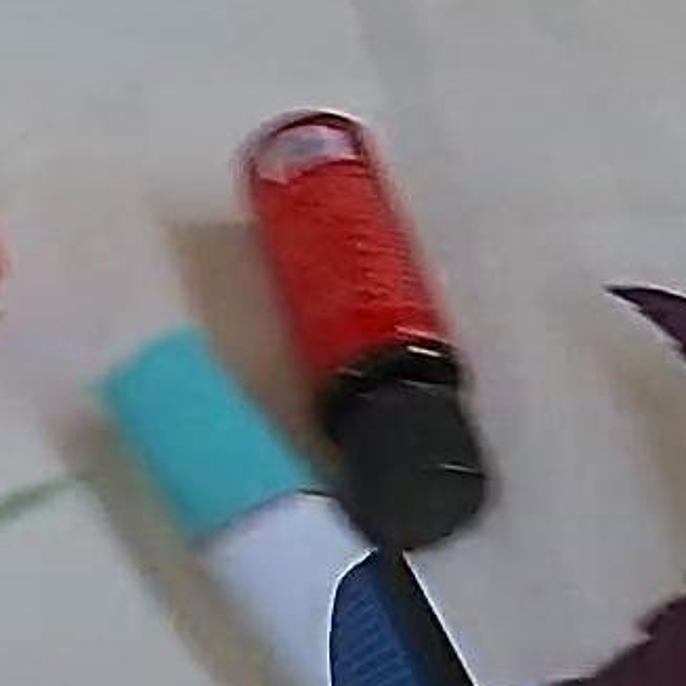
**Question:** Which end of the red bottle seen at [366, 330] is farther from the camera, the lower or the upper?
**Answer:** Upper.

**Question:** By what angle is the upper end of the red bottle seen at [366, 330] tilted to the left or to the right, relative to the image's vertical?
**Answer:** Left by 19 degrees.

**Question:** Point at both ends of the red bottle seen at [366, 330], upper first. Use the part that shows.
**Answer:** [289, 117] and [437, 545]

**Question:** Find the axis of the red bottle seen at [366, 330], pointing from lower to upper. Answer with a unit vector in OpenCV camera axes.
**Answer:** (-0.26, -0.79, 0.56)

